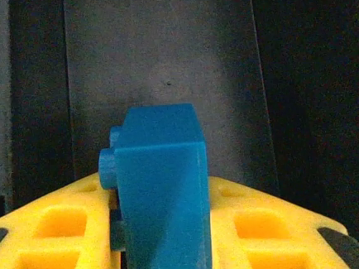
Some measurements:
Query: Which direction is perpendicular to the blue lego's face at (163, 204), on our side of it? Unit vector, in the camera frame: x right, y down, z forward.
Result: (0.06, 0.35, -0.93)
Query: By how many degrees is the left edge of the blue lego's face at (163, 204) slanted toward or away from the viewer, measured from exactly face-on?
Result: 1 degree toward
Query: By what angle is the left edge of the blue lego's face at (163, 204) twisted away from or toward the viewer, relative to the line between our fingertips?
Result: 0 degrees
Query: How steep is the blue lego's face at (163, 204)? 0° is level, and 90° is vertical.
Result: 18 degrees
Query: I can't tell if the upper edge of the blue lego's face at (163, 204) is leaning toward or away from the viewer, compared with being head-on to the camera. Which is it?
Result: Toward
